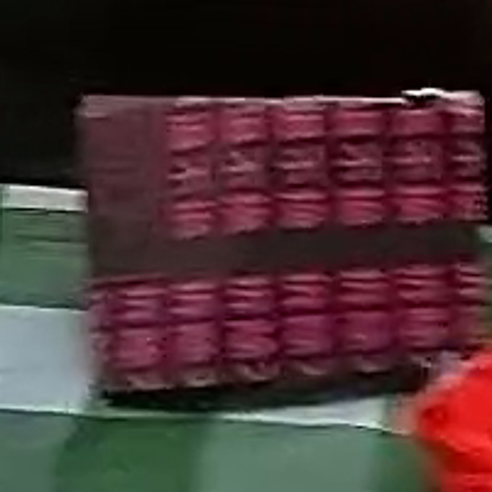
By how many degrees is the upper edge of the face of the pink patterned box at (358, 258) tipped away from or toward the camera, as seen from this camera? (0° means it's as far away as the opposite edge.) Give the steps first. Normal (right, down, forward): [0.05, 0.02, -1.00]
Result: toward by 1°
